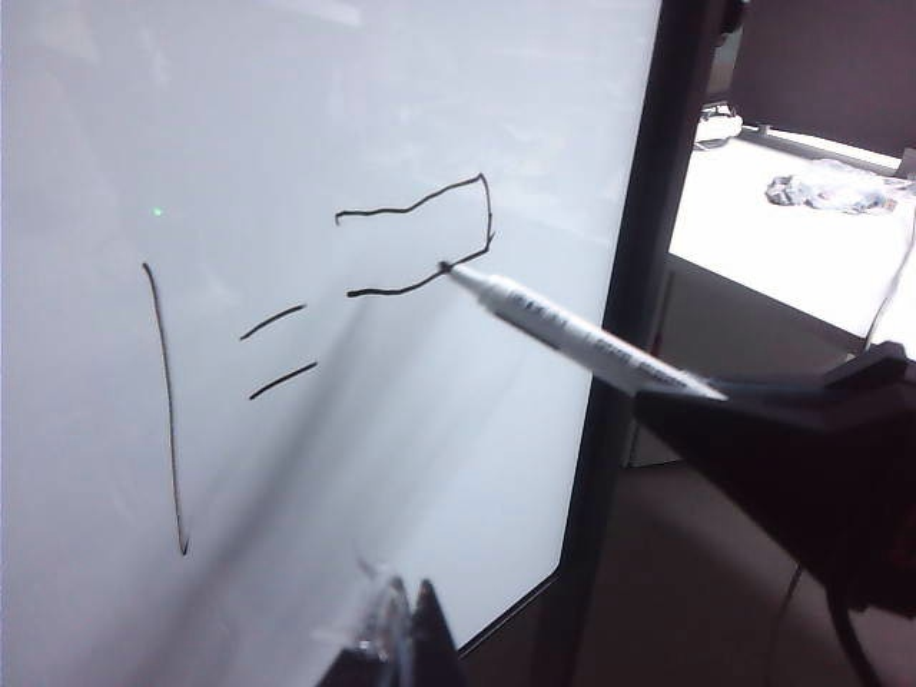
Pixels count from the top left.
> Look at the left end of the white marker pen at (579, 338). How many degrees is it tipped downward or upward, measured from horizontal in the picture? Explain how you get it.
Ends: left (449, 271); right (718, 410)
Result: 27 degrees upward
